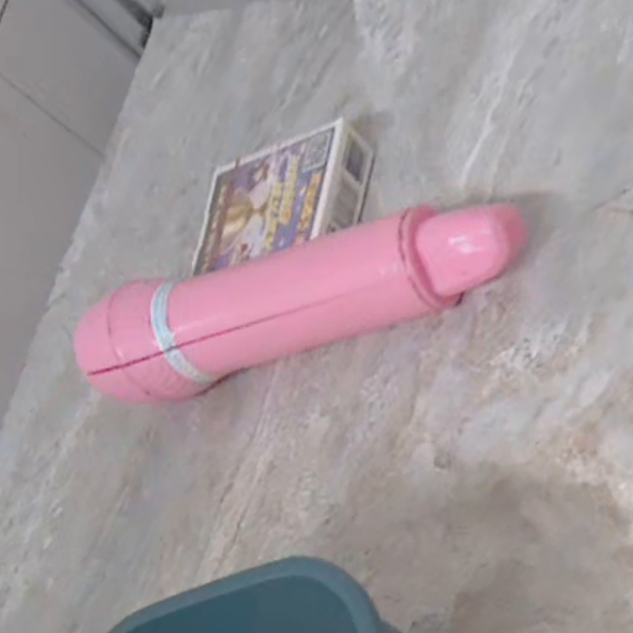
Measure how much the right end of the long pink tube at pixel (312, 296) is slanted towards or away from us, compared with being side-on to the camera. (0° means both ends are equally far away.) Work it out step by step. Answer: Ends: right (525, 229); left (83, 369)
Axis, left to right (right, down, forward): x=0.69, y=-0.24, z=-0.68
Result: 45° towards.
